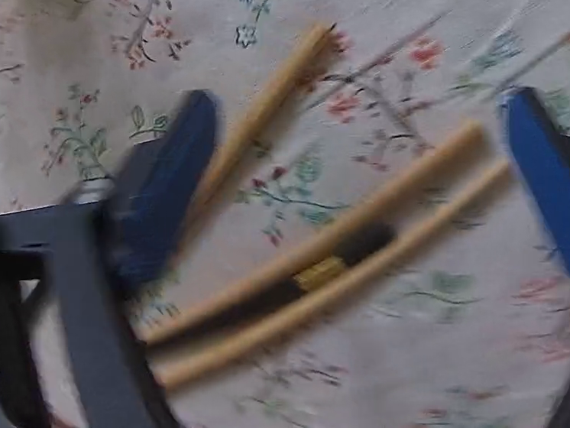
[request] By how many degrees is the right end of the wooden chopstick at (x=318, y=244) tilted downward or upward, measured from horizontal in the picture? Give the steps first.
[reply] Ends: right (x=480, y=125); left (x=144, y=340)
Result: 33° up
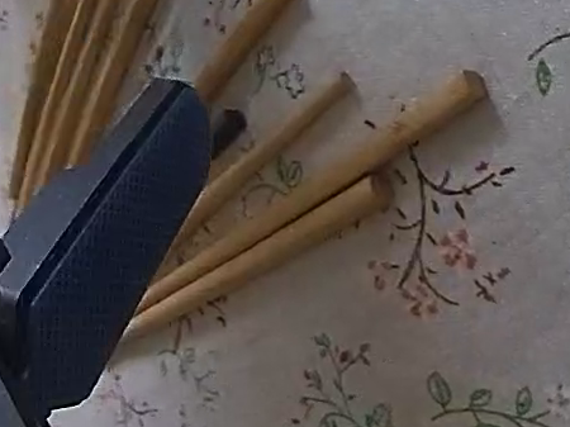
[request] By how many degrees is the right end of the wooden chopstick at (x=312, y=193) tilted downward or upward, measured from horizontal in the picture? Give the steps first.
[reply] Ends: right (x=482, y=77); left (x=141, y=299)
Result: 33° up
